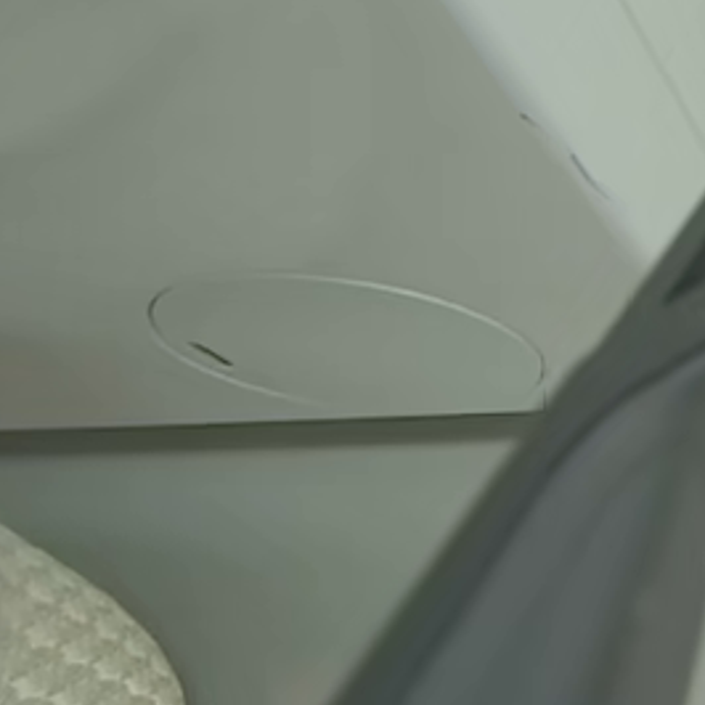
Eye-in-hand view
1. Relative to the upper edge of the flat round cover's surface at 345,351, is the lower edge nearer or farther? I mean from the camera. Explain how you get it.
Normal (right, down, forward): (-0.22, 0.91, -0.36)
Result: Farther.
